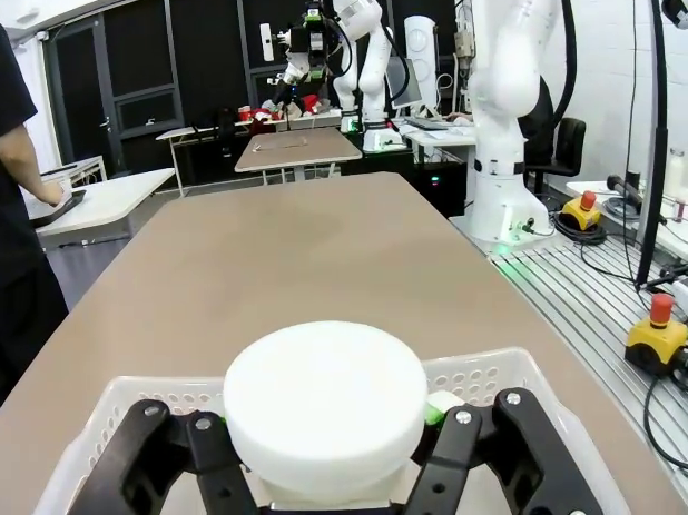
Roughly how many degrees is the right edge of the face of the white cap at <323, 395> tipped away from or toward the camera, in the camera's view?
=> toward by 5°
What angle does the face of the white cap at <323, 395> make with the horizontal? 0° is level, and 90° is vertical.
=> 3°
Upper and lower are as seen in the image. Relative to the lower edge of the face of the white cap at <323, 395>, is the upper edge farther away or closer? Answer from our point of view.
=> farther away
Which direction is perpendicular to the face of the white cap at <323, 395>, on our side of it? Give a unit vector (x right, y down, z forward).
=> x=-0.04, y=-0.88, z=-0.47
